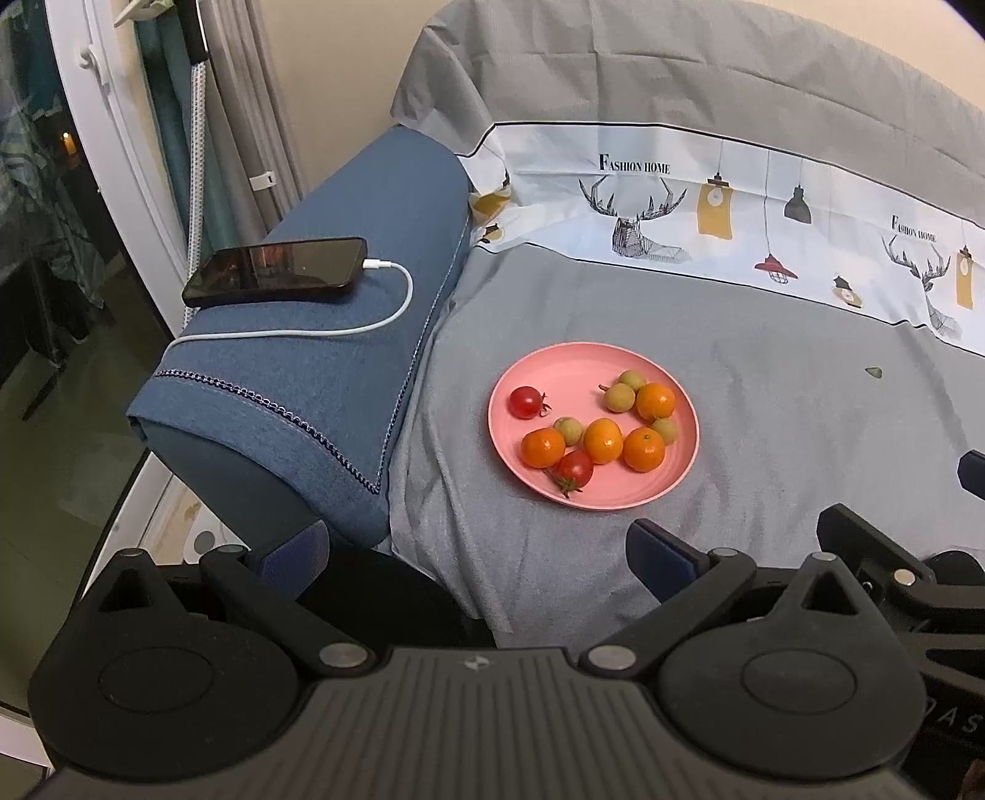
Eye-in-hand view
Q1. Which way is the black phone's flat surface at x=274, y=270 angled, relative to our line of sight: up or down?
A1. up

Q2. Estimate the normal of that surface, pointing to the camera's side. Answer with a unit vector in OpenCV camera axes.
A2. (0.05, -0.62, -0.78)

